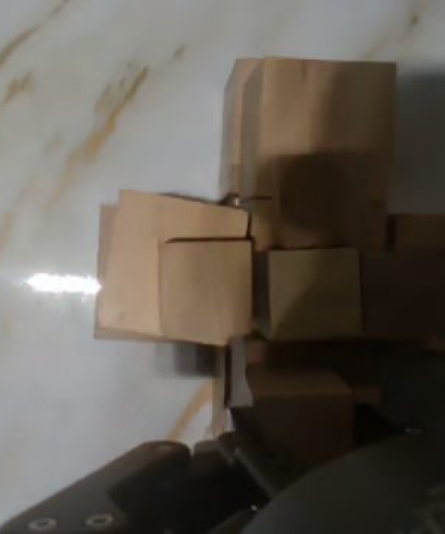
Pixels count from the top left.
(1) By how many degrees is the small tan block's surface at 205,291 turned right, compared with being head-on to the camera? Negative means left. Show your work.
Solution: Normal (right, down, forward): (0.08, 0.04, -1.00)
Result: 3
